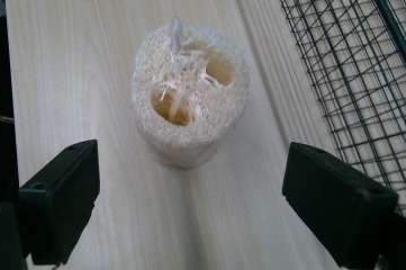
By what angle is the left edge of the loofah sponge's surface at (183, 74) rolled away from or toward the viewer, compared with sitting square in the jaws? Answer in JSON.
{"direction": "none", "degrees": 0}
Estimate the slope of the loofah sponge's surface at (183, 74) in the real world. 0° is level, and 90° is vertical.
10°.
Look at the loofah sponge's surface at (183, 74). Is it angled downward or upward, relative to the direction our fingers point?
Up.
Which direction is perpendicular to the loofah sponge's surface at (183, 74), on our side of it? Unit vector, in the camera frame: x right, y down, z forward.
x=0.14, y=-0.05, z=-0.99
